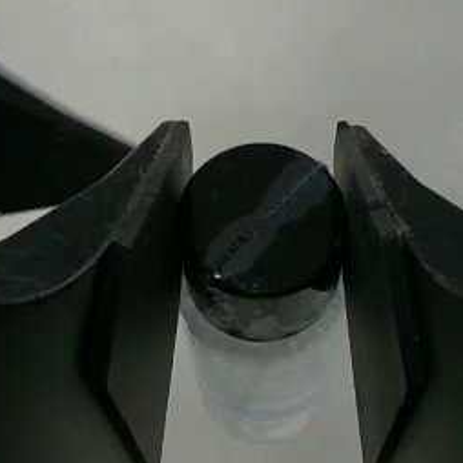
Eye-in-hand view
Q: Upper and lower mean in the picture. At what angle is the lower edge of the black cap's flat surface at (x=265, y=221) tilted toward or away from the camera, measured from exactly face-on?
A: 32° toward the camera
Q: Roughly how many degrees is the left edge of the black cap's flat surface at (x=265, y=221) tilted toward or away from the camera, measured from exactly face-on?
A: 0°
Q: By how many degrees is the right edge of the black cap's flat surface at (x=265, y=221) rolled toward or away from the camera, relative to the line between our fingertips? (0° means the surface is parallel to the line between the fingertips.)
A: 1° away from the camera
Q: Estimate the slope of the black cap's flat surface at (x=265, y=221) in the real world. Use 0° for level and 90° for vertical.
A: 44°
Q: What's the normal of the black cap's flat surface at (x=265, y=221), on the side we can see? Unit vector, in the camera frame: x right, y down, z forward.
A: (-0.03, -0.51, -0.86)
